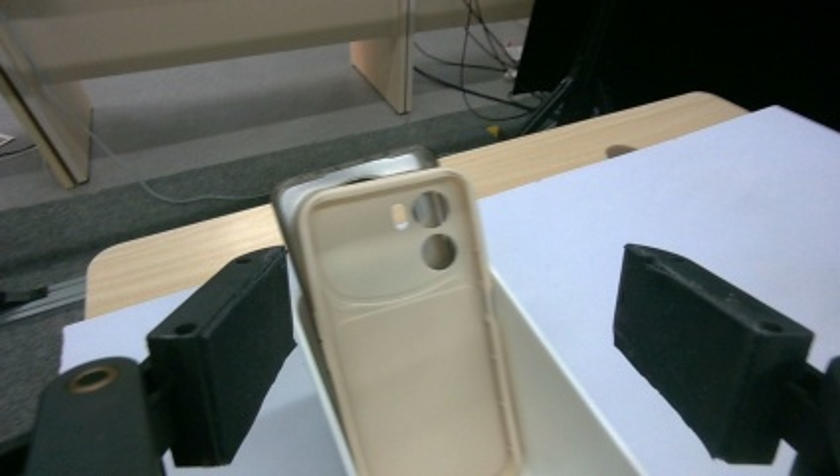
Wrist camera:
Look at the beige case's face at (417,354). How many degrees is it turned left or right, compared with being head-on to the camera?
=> 19 degrees right.
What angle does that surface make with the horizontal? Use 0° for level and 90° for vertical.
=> 50 degrees.
